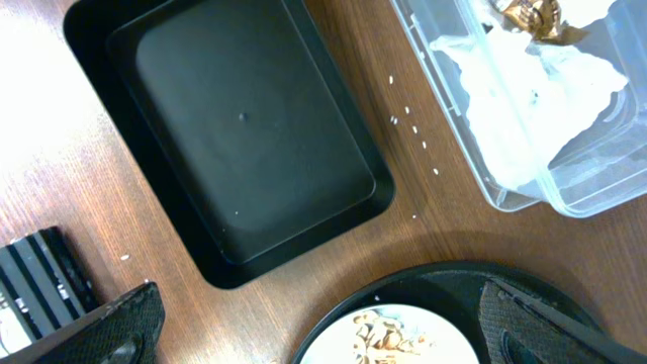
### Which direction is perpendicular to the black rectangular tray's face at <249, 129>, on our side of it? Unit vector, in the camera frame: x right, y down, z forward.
(0.03, 0.08, -1.00)

